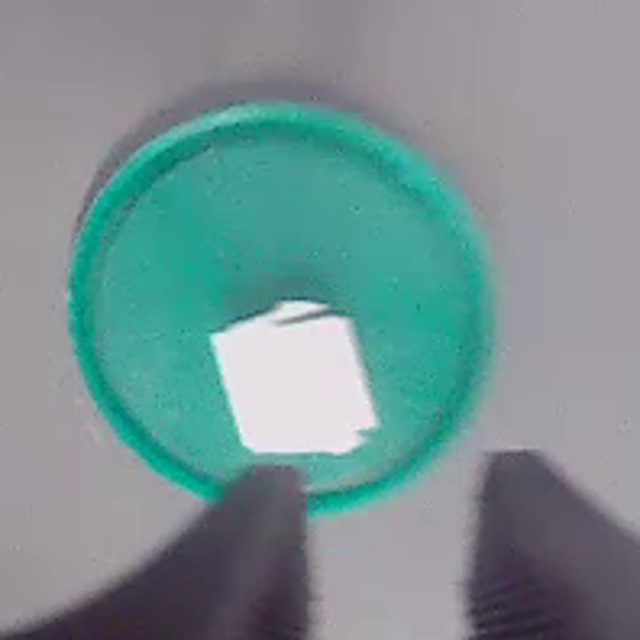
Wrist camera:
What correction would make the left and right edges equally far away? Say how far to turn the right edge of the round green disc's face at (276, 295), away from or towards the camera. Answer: Turn it away from the camera by 7°
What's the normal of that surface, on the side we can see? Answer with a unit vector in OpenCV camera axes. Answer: (-0.08, 0.02, -1.00)
